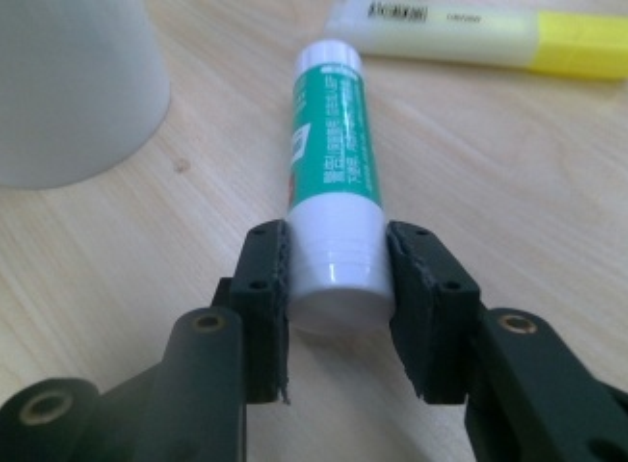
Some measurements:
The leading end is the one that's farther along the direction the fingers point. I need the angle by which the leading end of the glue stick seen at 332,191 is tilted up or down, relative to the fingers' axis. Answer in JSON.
{"direction": "up", "degrees": 38}
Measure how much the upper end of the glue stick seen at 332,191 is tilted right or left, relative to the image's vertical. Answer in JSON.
{"direction": "left", "degrees": 4}
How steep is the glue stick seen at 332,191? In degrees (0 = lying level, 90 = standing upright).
2°
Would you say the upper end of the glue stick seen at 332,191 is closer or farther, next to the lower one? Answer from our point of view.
Farther
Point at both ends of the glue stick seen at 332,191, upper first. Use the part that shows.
322,41 and 342,334
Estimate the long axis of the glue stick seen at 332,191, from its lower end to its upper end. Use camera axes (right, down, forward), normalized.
x=-0.03, y=-0.83, z=0.56
